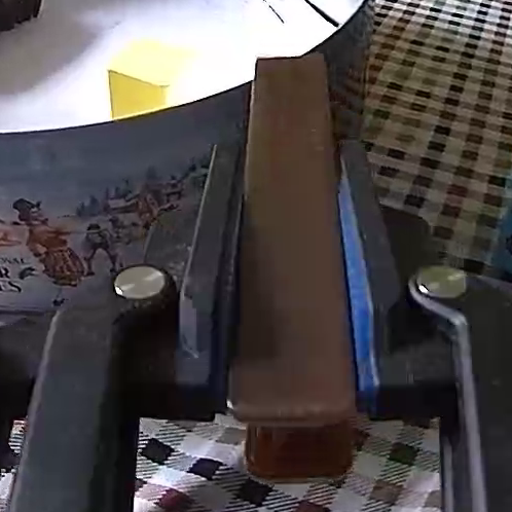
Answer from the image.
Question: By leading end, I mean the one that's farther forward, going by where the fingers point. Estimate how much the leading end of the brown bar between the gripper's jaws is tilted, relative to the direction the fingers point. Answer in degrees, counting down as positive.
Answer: -16

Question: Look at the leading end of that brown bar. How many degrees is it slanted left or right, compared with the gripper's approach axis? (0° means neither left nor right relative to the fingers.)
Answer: 1 degree right

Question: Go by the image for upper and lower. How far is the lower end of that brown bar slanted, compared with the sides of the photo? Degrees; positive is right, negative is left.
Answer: 0

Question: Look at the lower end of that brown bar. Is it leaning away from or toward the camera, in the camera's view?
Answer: toward

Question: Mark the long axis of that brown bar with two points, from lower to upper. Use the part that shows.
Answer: (292, 472) and (291, 55)

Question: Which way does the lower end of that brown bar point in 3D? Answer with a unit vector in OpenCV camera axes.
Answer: (-0.04, 0.81, -0.58)

